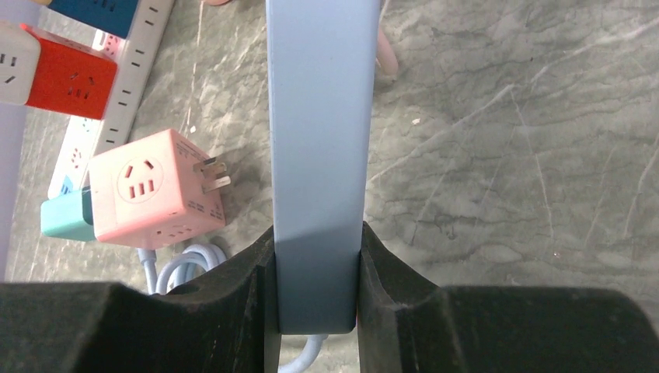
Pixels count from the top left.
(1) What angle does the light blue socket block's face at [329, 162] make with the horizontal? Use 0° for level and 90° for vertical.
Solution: 43°.
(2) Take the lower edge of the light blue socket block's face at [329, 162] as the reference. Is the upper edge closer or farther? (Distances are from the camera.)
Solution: Closer.
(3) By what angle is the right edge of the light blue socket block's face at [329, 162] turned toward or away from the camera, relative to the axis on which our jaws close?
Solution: 0°.
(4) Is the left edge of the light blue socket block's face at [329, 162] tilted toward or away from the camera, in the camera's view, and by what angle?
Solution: Away by 1°.
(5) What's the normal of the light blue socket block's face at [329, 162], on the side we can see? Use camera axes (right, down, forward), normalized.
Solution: (-0.02, 0.39, -0.92)
